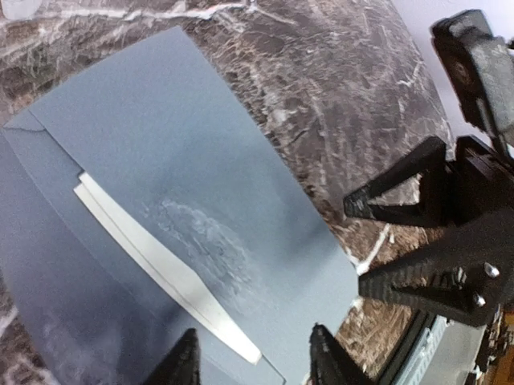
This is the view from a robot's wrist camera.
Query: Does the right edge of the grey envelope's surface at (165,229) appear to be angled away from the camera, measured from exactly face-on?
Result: Yes.
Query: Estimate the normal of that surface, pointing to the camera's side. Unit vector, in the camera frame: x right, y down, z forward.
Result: x=0.56, y=-0.12, z=-0.82
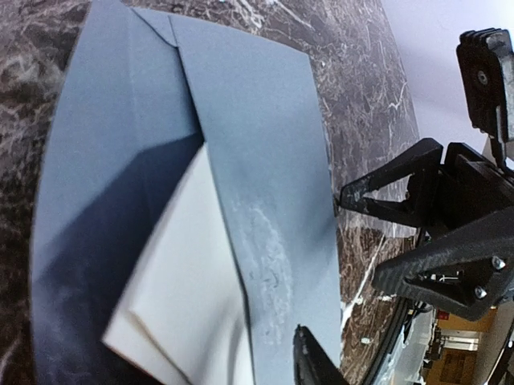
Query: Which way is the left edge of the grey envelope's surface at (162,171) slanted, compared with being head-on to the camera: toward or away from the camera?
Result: Toward.
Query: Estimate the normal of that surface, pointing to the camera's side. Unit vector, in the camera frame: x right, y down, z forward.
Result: x=0.73, y=-0.04, z=-0.69
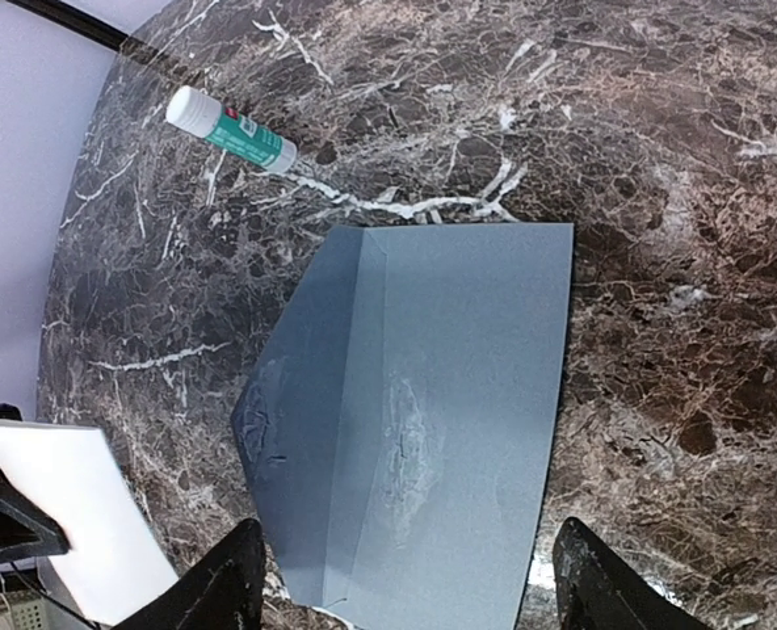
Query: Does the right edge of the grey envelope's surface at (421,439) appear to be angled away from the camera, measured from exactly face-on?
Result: No.
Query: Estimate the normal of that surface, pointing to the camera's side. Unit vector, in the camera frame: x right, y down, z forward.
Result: x=-0.54, y=-0.12, z=-0.83
